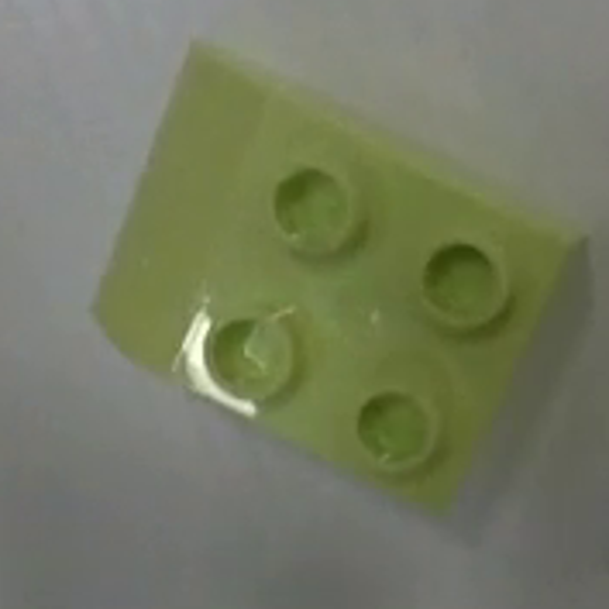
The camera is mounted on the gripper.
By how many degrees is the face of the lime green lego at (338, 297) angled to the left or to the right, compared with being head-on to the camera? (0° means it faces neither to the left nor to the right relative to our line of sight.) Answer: 15 degrees left
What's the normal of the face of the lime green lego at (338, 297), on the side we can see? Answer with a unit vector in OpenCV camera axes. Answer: (-0.28, 0.05, -0.96)
